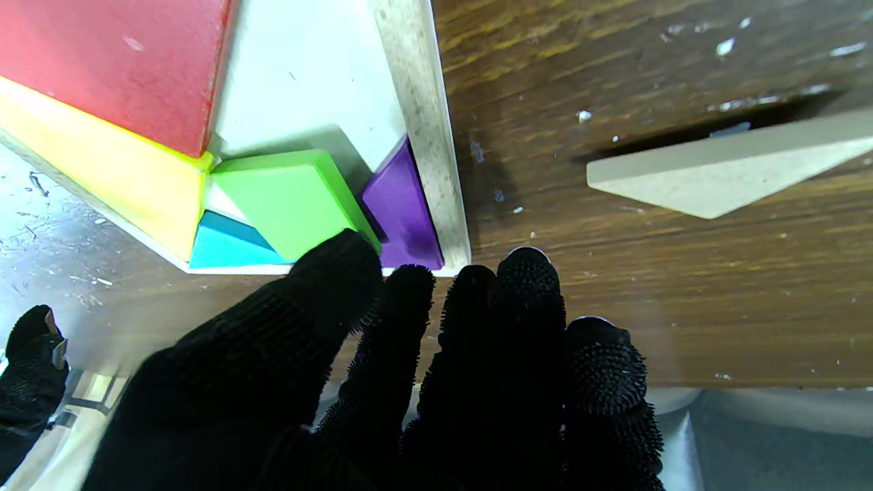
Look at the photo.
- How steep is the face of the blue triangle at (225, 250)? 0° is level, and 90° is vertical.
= 4 deg.
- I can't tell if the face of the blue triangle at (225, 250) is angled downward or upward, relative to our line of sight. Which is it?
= Down.
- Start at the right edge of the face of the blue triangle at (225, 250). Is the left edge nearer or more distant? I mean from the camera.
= More distant.
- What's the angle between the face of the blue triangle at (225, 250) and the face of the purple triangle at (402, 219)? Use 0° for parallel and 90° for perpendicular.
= 4 deg.
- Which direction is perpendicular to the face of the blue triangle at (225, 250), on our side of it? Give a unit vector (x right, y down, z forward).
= (-0.17, 0.79, -0.58)
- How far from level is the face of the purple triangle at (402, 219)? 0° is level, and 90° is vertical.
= 2 deg.
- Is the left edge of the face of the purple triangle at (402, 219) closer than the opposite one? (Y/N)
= N
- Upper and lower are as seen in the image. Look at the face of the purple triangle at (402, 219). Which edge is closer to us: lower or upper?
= Upper.
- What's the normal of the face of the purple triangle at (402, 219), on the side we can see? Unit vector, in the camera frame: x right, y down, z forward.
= (-0.11, 0.82, -0.56)
